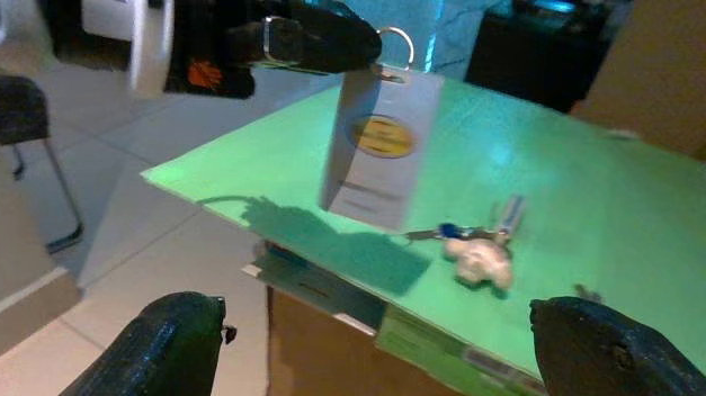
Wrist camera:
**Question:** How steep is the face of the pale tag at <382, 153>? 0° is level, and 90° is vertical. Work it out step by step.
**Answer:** Normal (right, down, forward): (-0.24, 0.21, -0.95)
Up: (0.15, -0.83, -0.54)
Result: 72°

